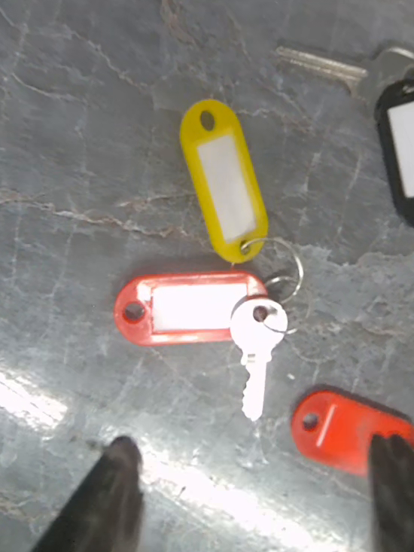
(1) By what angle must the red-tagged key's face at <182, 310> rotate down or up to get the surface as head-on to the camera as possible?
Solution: turn it up by 17 degrees
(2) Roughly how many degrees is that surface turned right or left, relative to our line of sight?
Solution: 0 degrees
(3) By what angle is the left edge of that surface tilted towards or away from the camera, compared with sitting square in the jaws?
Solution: towards by 8 degrees
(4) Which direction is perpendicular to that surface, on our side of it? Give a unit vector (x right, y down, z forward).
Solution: x=0.05, y=0.23, z=-0.97
